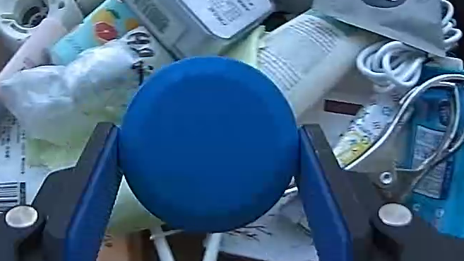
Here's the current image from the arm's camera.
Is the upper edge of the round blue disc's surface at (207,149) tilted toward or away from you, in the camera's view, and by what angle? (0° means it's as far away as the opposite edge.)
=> Toward me by 3°
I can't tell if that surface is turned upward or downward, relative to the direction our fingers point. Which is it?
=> Upward
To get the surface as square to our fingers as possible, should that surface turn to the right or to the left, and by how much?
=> Turn it to the right by 2°
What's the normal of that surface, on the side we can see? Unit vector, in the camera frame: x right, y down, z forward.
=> (0.03, 0.00, -1.00)
